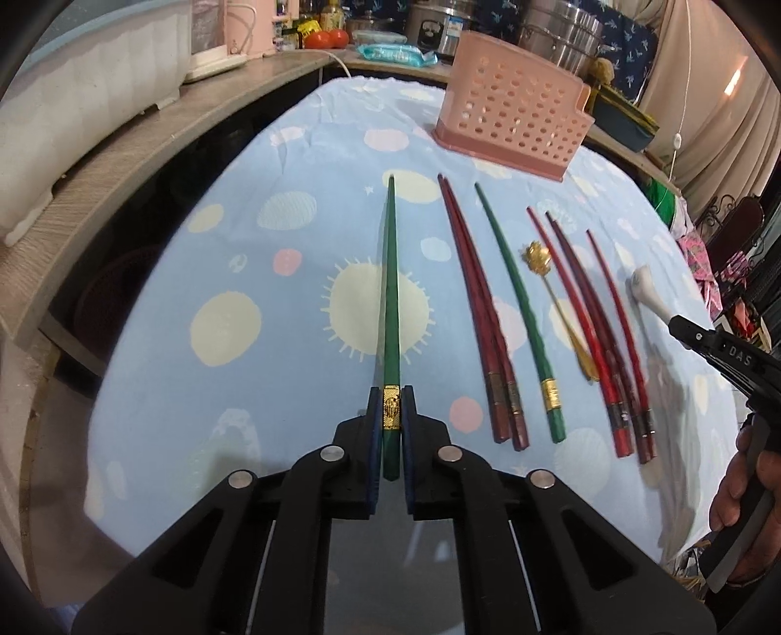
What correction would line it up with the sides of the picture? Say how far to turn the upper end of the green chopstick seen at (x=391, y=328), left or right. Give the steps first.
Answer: Ends: upper (x=389, y=175); lower (x=393, y=480)
Result: Turn it 1 degree right
